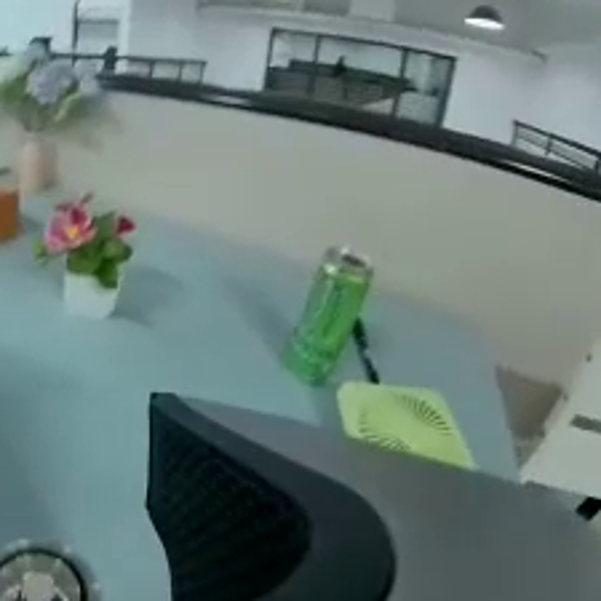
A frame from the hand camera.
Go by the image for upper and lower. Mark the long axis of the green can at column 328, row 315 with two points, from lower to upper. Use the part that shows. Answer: column 299, row 377 and column 354, row 250
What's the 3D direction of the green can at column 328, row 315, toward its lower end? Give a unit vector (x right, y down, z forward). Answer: x=-0.32, y=0.84, z=0.44
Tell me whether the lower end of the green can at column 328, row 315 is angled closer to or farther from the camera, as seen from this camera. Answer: Farther from the camera.
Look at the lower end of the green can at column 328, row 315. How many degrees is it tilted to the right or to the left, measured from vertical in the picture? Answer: 23° to the left.
